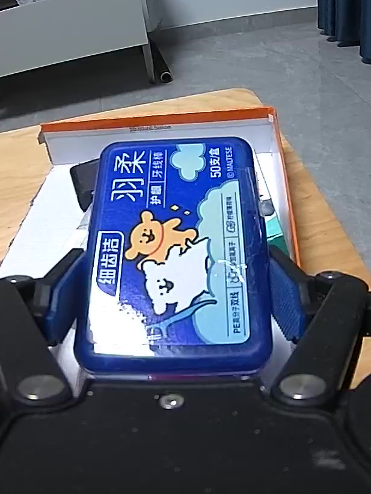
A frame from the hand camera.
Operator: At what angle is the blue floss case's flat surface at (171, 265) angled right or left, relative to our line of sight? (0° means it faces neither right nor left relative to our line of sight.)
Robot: left by 5 deg
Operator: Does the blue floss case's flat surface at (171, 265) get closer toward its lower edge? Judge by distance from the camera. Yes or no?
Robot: yes
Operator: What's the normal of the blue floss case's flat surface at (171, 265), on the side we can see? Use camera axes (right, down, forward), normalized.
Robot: x=-0.05, y=-0.49, z=-0.87
